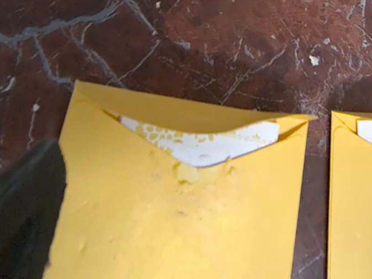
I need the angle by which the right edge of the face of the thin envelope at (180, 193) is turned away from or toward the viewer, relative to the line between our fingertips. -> 25° away from the viewer
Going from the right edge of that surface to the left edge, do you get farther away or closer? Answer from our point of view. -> closer
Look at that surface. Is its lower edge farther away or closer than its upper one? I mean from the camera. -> farther away
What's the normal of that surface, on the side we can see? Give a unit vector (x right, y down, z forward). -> x=0.29, y=0.22, z=-0.93
